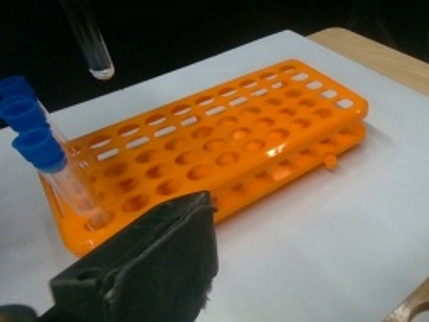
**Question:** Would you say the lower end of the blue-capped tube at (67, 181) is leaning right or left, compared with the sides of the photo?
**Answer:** Right.

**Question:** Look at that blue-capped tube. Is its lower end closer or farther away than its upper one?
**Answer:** Farther away.

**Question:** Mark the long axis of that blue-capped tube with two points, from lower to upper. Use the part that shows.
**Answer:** (104, 226) and (24, 131)

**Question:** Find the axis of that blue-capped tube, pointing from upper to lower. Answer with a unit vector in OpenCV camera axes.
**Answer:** x=0.18, y=0.67, z=0.72

